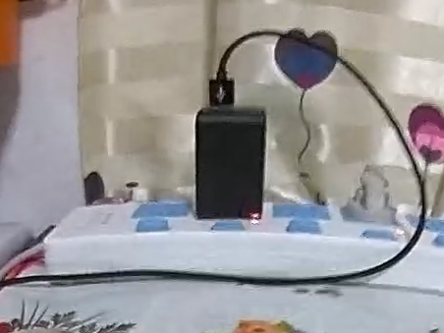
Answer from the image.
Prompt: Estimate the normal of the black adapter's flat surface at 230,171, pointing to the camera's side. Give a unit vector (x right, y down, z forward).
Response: x=0.00, y=0.22, z=-0.98

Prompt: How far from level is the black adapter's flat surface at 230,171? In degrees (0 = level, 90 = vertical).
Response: 89°

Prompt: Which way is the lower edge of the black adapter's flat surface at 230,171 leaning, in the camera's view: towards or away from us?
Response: away

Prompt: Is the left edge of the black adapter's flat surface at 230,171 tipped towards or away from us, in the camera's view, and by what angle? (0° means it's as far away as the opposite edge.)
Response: towards by 1°

